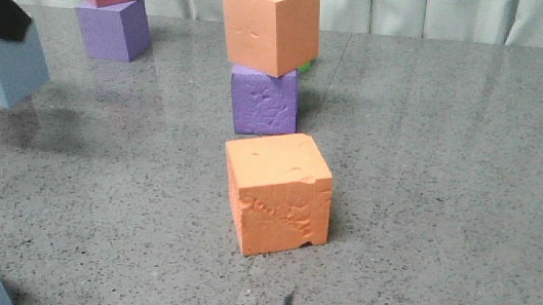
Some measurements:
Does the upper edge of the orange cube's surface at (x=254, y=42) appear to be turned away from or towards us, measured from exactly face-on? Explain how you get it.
Normal (right, down, forward): (-0.65, 0.42, -0.63)
Result: Towards.
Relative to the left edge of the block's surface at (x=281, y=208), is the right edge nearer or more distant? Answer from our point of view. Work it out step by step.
Normal (right, down, forward): (0.21, 0.51, -0.83)
Result: More distant.
